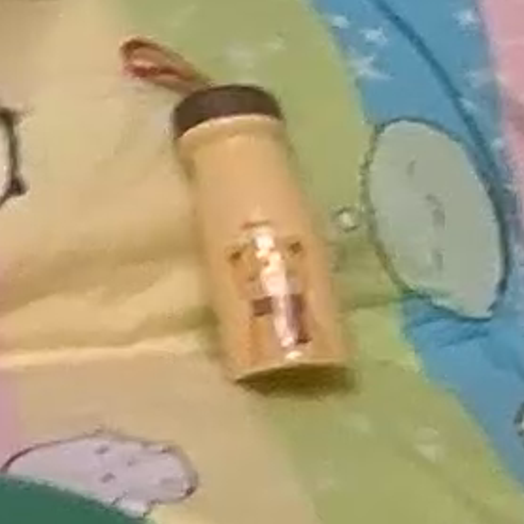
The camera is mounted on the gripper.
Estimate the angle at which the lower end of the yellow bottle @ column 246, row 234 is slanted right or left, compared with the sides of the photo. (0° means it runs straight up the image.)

13 deg right

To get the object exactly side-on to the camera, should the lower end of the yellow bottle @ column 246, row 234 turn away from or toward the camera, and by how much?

turn it 21 deg away from the camera

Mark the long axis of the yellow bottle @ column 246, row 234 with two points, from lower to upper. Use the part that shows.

column 276, row 387 and column 204, row 83

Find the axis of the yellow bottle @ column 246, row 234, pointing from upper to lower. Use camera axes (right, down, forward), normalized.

(0.16, 0.93, -0.32)

